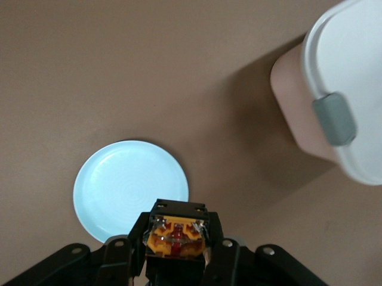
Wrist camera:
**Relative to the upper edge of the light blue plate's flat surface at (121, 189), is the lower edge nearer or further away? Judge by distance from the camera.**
further away

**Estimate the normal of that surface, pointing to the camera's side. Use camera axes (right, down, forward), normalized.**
[0.19, 0.10, -0.98]

